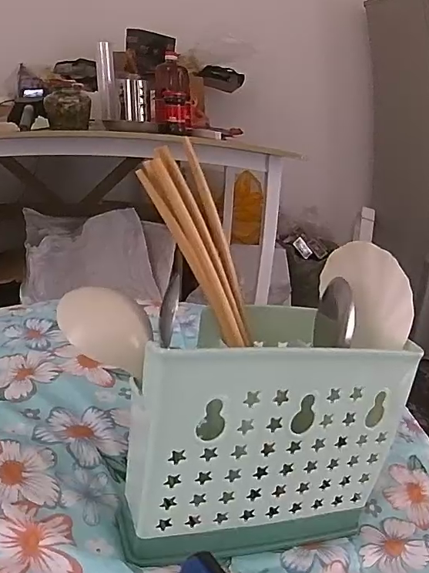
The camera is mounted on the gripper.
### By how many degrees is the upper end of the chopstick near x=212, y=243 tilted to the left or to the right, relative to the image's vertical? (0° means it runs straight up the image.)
25 degrees left

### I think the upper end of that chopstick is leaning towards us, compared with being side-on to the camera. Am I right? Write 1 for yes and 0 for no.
1

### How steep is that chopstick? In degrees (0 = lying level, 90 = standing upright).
60 degrees

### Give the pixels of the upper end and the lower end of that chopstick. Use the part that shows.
x=160, y=146 and x=254, y=343

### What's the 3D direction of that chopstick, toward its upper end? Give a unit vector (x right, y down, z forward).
x=-0.38, y=-0.88, z=-0.28

